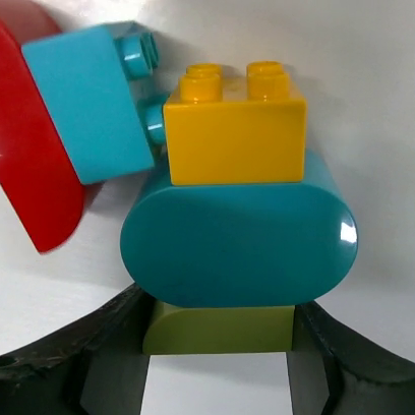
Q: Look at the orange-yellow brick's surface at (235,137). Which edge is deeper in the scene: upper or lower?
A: Lower
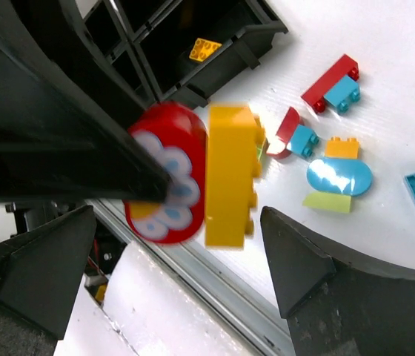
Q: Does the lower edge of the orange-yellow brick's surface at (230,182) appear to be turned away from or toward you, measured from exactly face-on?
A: Away
